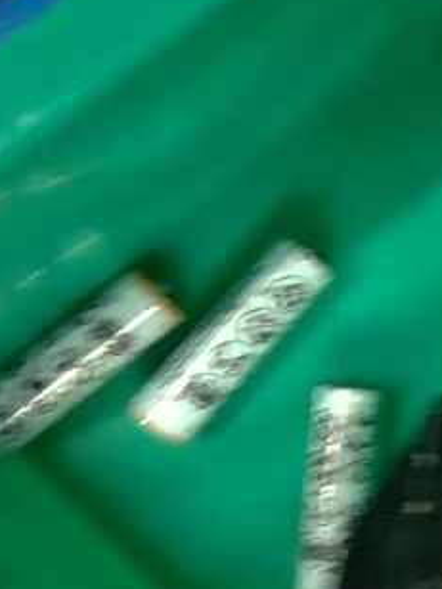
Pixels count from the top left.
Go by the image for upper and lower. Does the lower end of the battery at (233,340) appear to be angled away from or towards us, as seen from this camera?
away
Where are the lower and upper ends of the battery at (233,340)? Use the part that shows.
(152,433) and (310,251)
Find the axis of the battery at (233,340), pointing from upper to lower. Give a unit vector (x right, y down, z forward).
(-0.64, 0.76, 0.11)
